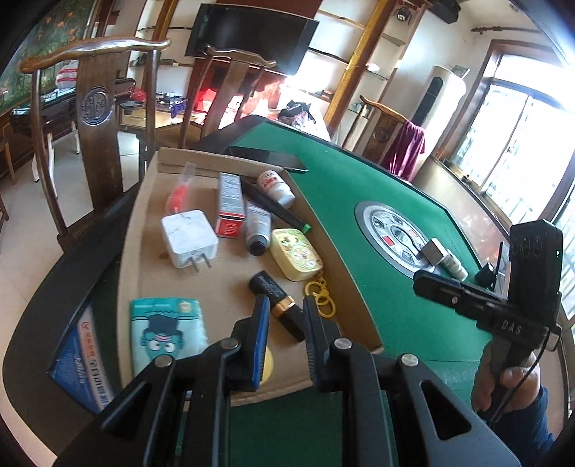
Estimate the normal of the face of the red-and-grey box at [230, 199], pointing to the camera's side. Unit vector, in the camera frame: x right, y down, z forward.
[0.39, -0.69, -0.61]

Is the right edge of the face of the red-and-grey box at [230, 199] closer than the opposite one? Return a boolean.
false

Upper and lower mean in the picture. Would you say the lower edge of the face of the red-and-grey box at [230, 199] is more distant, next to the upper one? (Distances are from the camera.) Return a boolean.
false

